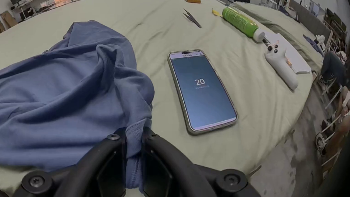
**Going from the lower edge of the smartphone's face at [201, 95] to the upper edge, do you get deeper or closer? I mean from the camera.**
deeper

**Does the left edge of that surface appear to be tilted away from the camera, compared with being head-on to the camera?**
no

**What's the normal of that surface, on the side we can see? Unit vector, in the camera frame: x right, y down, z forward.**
x=0.15, y=-0.54, z=-0.83

